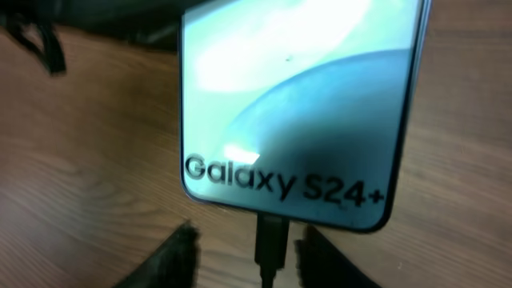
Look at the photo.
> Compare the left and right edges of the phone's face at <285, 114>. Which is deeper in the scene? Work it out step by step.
Normal (right, down, forward): x=-0.29, y=0.22, z=-0.93
Result: The left edge
